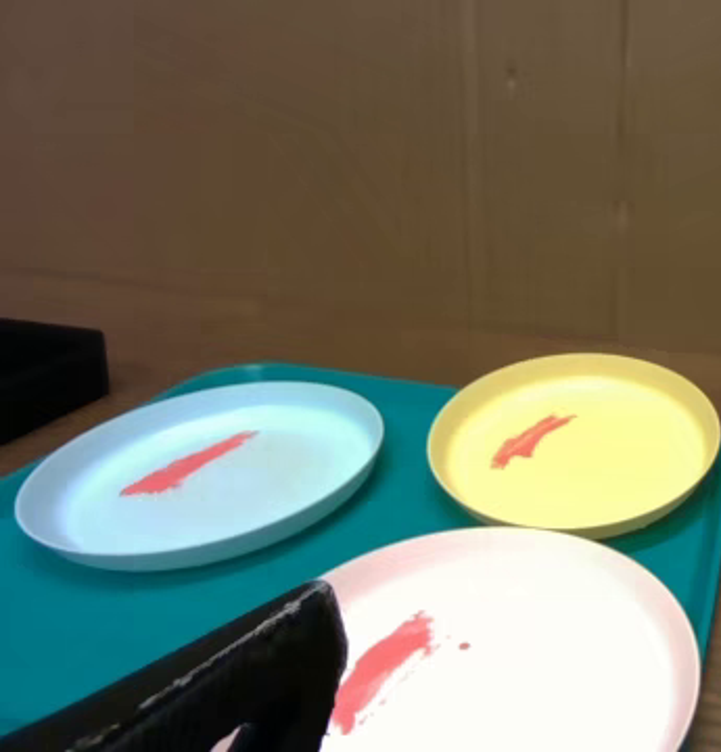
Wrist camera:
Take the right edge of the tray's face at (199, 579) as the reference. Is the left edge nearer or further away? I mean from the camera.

Further away

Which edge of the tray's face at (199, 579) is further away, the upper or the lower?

The upper edge

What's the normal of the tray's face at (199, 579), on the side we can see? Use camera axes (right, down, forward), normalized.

[-0.14, -0.90, -0.42]

